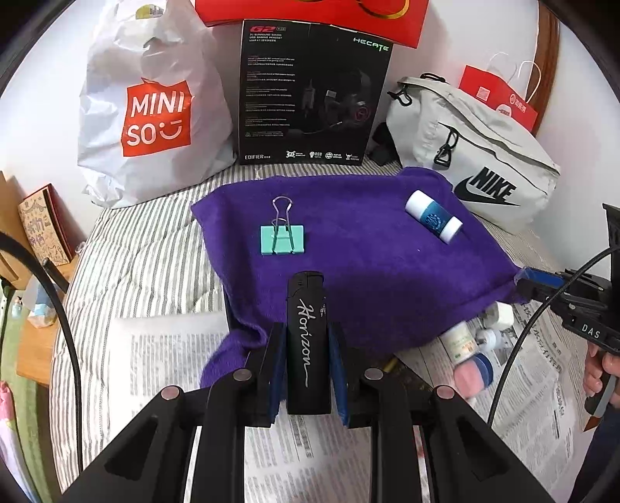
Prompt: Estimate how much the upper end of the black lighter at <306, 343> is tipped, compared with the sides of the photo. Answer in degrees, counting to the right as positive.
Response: -1

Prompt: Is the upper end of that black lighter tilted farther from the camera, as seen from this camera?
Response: yes

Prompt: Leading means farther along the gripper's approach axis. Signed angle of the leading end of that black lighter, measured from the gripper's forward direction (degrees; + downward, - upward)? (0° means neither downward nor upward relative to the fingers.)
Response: -41

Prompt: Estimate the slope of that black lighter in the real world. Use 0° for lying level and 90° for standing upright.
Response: 3°

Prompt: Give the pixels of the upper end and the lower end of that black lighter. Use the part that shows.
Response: <305, 271> and <308, 414>

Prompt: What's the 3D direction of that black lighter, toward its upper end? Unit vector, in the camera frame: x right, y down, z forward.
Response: x=-0.03, y=-0.79, z=0.61

